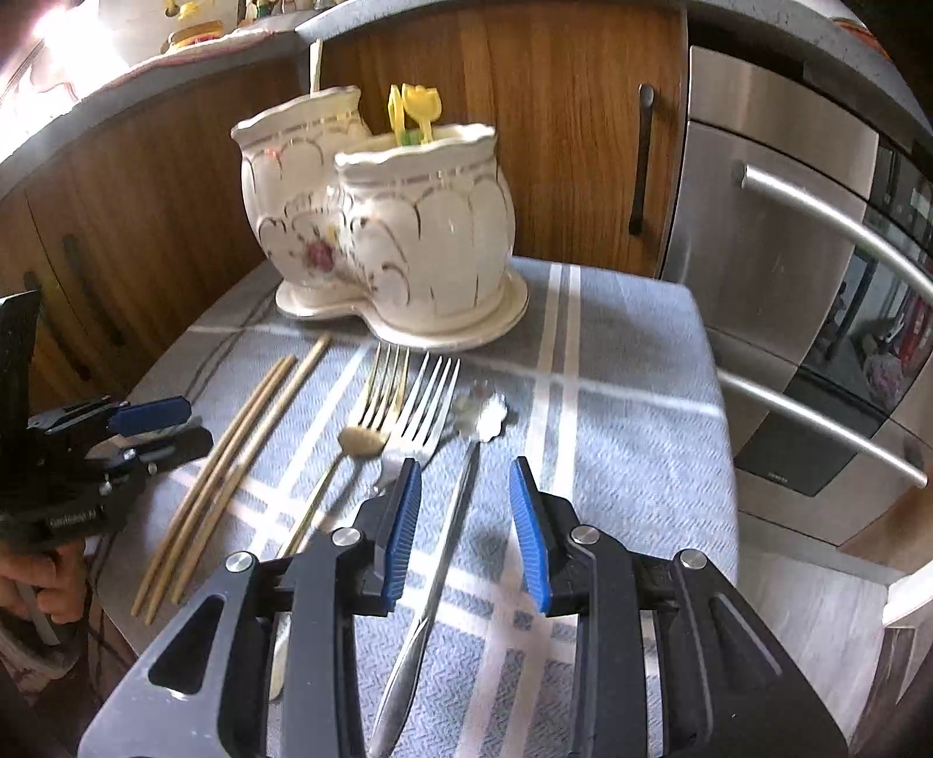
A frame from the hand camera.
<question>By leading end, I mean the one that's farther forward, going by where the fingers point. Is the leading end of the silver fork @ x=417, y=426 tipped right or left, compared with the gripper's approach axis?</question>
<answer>right</answer>
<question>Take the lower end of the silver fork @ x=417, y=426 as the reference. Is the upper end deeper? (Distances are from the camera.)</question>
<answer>yes</answer>
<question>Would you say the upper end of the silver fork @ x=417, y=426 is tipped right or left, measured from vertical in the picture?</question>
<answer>right</answer>
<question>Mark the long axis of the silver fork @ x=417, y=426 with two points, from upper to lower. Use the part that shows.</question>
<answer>x=459, y=359 and x=375, y=494</answer>
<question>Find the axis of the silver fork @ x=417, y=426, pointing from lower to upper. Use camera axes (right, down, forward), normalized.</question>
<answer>x=0.43, y=-0.73, z=0.52</answer>
